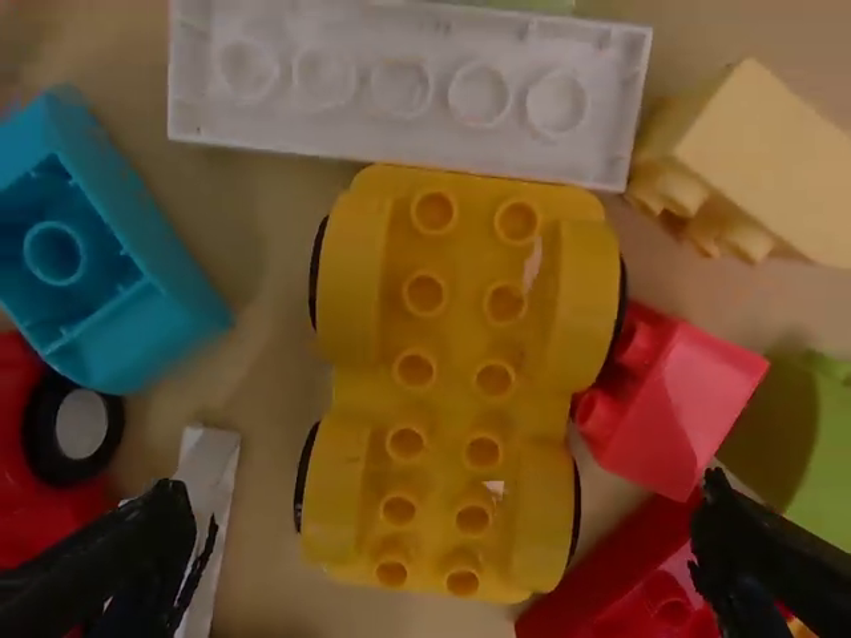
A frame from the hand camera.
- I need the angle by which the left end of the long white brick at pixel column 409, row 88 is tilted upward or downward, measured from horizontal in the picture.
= Upward by 5 degrees.
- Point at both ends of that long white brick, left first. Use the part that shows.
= column 161, row 67 and column 641, row 111
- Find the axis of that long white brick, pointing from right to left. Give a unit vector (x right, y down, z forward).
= x=-1.00, y=-0.08, z=0.00
